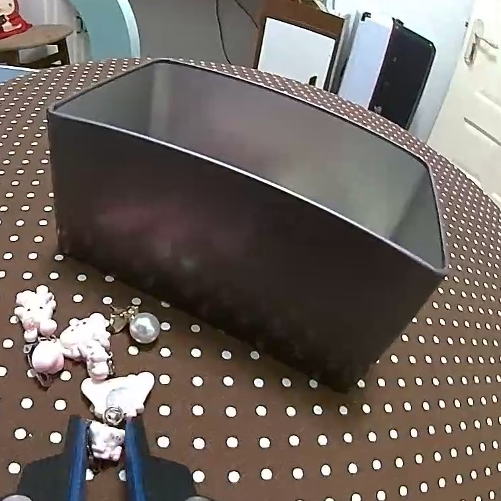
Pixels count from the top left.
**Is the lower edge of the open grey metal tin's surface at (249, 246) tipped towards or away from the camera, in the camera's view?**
away from the camera

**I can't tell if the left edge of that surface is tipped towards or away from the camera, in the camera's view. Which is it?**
away from the camera

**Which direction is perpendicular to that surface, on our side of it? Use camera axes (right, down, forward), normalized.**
(-0.31, 0.55, -0.77)

